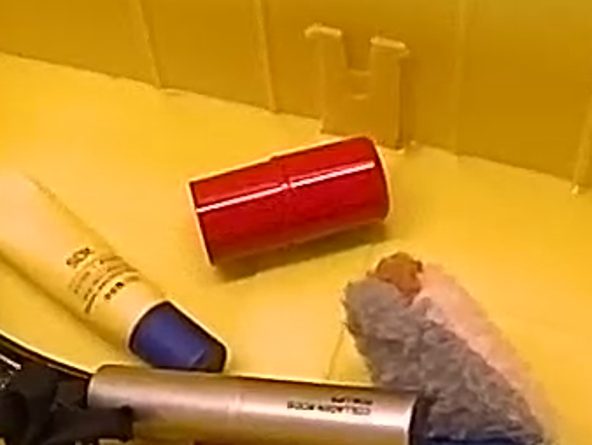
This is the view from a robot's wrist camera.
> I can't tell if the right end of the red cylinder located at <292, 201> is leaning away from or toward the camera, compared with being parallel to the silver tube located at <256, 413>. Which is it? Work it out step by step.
Ends: right <385, 172>; left <199, 230>
Axis, left to right (right, down, forward): [0.95, -0.29, 0.08]
Other ends: right <424, 434>; left <87, 389>
Other axis, left to right: [0.92, 0.05, -0.38]
Result: Away from the camera.
